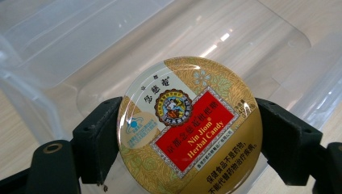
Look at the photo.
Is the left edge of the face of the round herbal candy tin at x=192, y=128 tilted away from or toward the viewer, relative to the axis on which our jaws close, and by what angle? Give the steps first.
Normal (right, down, forward): x=0.03, y=-0.17, z=-0.98
Line between the fingertips: x=1.00, y=0.00, z=0.00
Result: 2° toward the viewer

